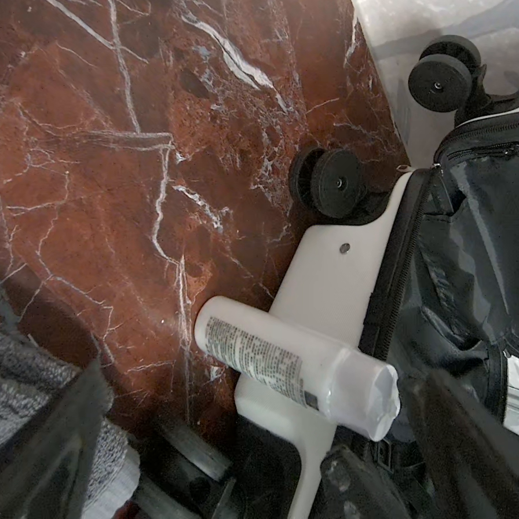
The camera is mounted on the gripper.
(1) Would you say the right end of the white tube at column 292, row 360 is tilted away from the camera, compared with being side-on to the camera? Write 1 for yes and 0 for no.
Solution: 0
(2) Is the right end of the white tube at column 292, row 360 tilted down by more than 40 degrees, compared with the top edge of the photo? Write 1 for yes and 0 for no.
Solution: 0
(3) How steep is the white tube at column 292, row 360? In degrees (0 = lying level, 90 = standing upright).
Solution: 87 degrees
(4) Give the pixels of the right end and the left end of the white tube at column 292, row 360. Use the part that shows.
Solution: column 398, row 413 and column 198, row 313
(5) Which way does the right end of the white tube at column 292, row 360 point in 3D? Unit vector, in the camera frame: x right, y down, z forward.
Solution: (0.72, 0.19, -0.67)
